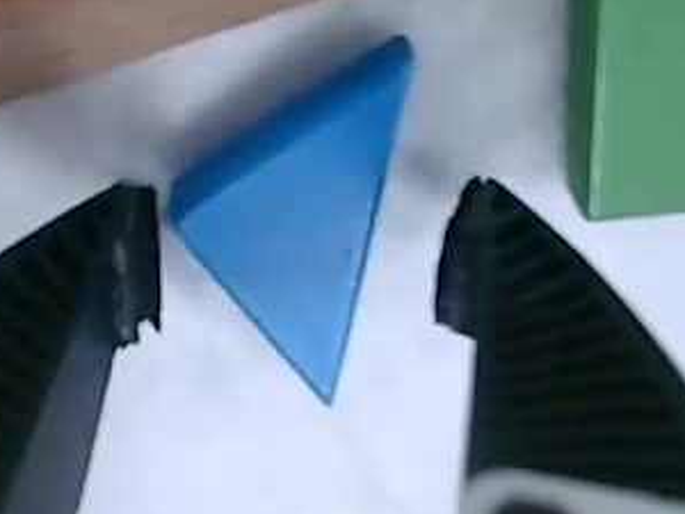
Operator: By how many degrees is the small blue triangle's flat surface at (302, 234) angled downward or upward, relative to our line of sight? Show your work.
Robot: Normal (right, down, forward): [0.14, 0.52, -0.84]
Result: 30° down
